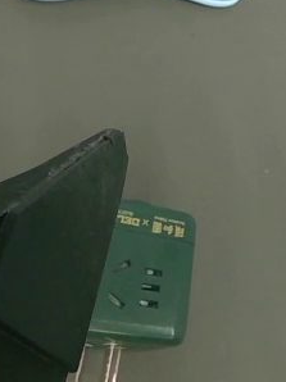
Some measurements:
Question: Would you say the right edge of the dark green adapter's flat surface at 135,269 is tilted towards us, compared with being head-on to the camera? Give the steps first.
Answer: Normal (right, down, forward): (0.34, -0.27, -0.90)
Result: No.

